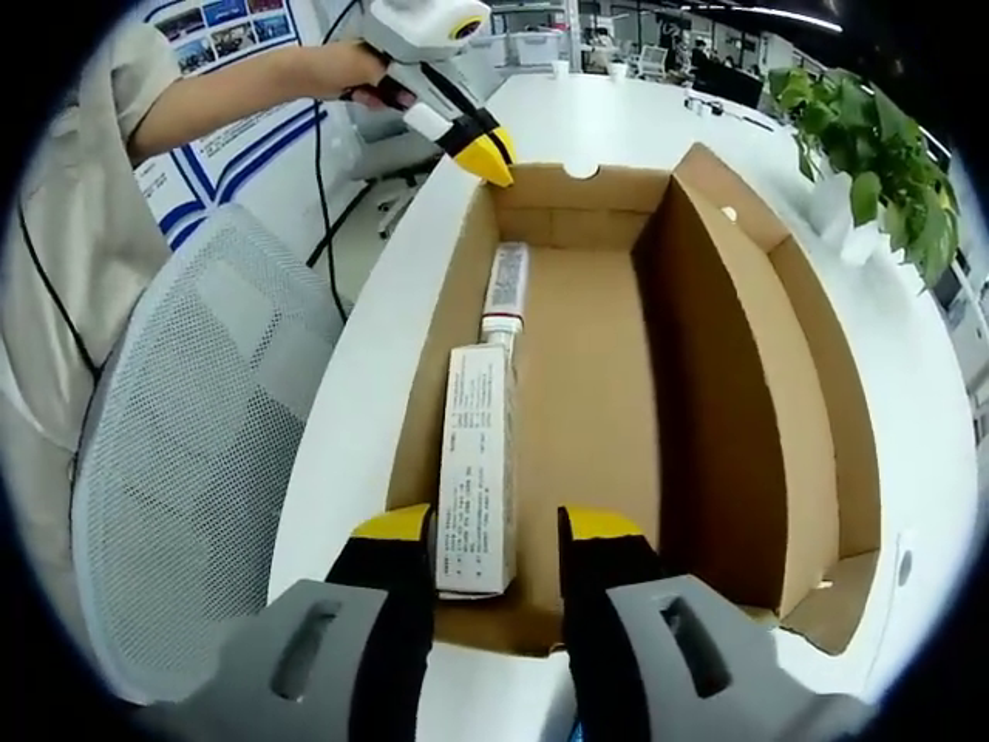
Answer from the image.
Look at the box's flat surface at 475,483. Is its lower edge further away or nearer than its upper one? Nearer
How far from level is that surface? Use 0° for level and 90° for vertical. 5°
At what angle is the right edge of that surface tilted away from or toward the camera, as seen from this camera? 7° toward
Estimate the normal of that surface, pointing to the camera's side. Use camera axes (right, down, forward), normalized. (-0.07, -0.48, -0.88)
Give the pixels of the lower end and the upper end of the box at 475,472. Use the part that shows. 474,599 and 479,344
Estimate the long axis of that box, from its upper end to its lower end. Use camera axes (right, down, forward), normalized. (0.00, 0.88, -0.48)
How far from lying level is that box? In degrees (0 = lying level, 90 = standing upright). 2°
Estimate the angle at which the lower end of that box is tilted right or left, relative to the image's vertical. 1° left
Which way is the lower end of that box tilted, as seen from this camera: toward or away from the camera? Toward
